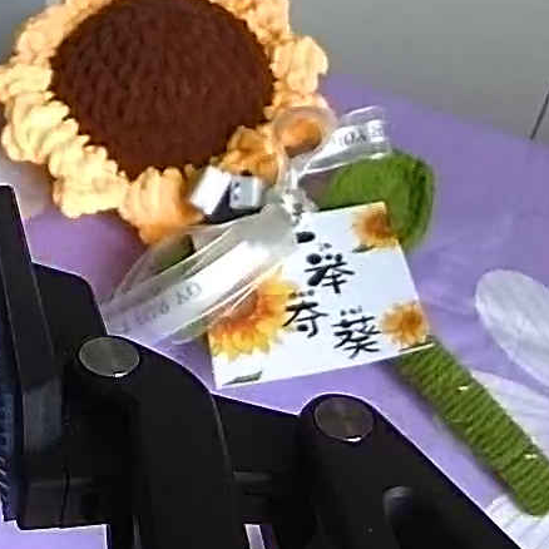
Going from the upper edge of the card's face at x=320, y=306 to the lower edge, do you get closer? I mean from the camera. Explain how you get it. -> Normal (right, down, forward): (0.16, -0.53, -0.83)
Result: yes
